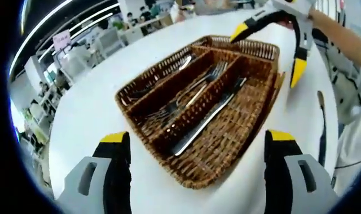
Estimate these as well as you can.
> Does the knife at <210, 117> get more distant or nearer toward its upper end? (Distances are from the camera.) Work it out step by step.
Ends: upper <244, 77>; lower <172, 153>
Axis, lower to upper (right, down, forward): x=0.73, y=-0.62, z=0.28
Result: more distant
